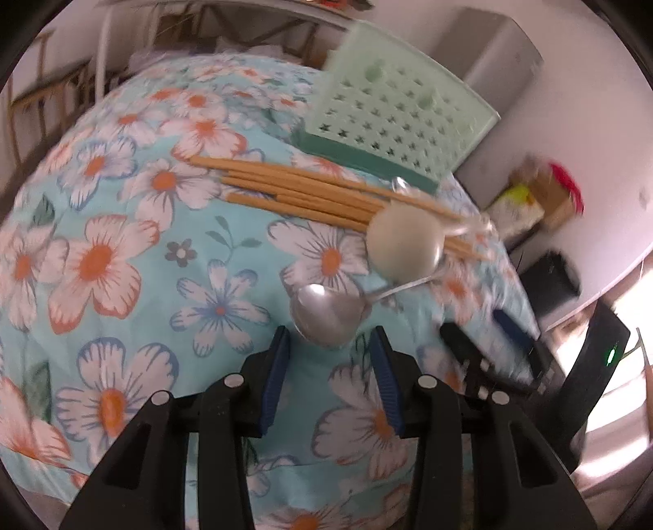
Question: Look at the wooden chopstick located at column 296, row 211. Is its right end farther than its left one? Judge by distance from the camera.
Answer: Yes.

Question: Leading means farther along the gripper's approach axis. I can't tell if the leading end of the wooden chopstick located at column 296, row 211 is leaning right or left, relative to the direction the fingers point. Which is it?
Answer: Right.

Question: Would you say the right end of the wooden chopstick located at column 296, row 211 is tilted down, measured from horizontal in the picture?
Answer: Yes.

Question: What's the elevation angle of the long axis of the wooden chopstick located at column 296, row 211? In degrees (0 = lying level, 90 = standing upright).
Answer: 0°.

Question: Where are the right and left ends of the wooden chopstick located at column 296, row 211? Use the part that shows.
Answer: column 366, row 228 and column 226, row 197

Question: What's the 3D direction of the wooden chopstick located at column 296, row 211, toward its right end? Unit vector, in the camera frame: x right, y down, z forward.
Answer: x=0.91, y=0.16, z=0.39

